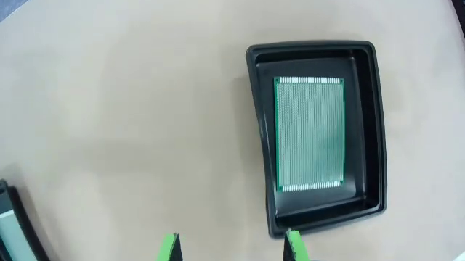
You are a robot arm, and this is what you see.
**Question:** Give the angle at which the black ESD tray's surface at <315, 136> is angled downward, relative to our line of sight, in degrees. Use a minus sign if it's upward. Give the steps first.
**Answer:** Normal (right, down, forward): x=0.05, y=0.06, z=-1.00
Result: 5

